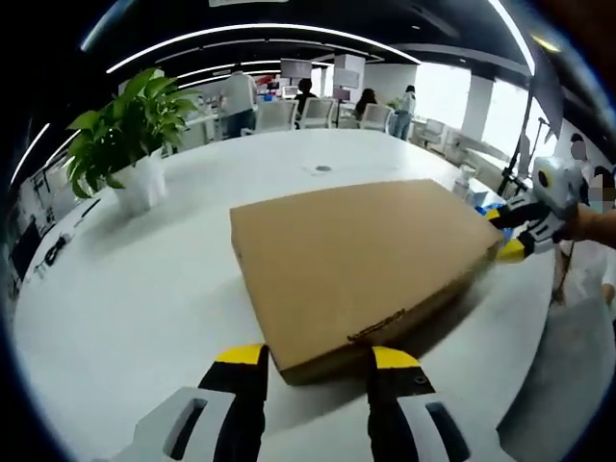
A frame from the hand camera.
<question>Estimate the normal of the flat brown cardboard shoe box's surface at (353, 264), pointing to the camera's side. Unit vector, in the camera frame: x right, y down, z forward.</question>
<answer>x=0.02, y=-0.77, z=-0.64</answer>
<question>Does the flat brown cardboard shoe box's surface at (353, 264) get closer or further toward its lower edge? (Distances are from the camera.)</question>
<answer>closer</answer>
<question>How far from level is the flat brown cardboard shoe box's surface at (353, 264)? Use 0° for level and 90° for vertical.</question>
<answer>1°</answer>
